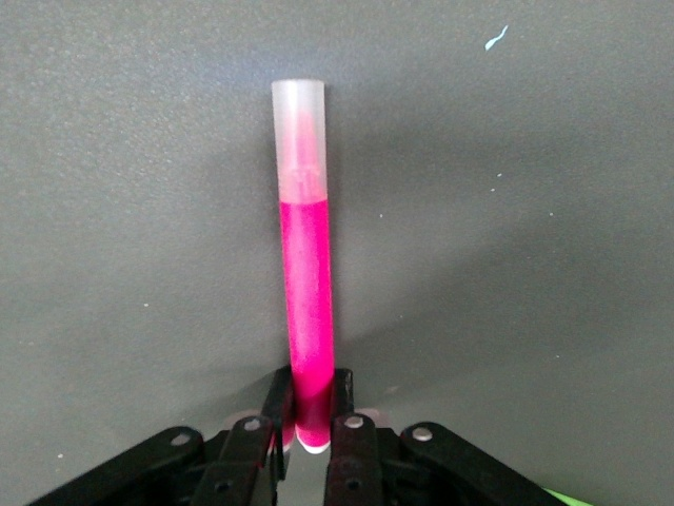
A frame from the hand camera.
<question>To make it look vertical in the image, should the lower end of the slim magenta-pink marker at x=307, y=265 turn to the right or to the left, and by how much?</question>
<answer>turn it 3 deg to the left</answer>
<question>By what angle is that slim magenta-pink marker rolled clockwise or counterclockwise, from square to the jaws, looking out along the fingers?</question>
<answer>0 deg</answer>
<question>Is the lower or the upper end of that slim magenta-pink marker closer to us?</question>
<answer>the upper end</answer>
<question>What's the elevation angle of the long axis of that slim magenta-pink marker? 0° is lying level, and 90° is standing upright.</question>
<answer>2 deg</answer>
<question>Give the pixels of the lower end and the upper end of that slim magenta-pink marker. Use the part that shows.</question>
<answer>x=316, y=453 and x=298, y=80</answer>
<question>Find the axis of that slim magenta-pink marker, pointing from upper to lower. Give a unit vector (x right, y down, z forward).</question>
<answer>x=0.03, y=0.96, z=0.27</answer>
